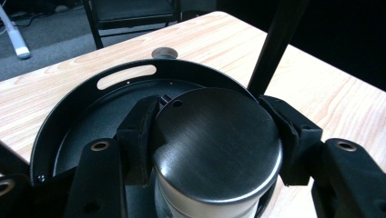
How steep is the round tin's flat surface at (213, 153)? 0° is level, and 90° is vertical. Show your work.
Normal (right, down, forward): (-0.03, -0.65, -0.76)
Up: (0.07, -0.65, -0.75)
Result: 6°
